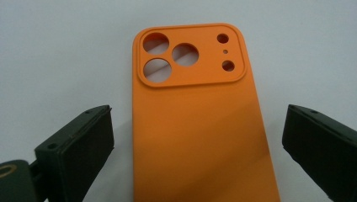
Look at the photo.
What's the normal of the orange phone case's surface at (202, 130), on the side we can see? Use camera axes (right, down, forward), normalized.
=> (0.02, -0.28, -0.96)
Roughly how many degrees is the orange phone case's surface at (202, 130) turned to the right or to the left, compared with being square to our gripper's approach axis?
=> right by 1°
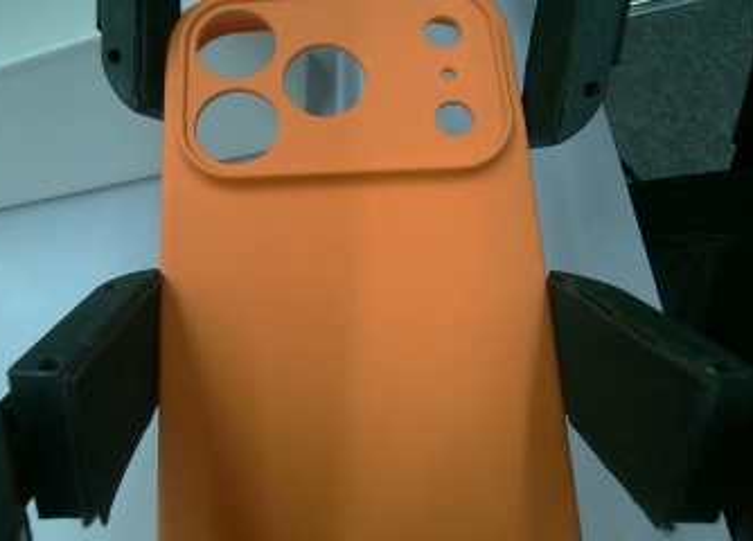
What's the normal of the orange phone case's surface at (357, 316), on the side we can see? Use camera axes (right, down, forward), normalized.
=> (0.13, -0.19, -0.97)
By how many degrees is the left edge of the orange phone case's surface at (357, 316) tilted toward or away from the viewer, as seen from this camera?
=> toward by 5°
